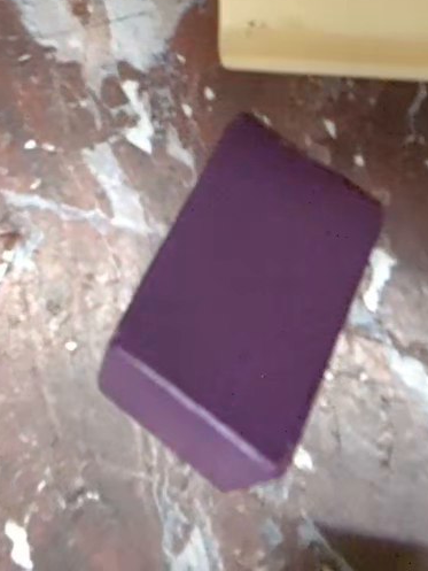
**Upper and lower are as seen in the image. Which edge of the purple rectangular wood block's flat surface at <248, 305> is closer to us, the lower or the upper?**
Lower

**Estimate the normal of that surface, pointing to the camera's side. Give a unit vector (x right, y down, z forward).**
[0.18, -0.25, -0.95]

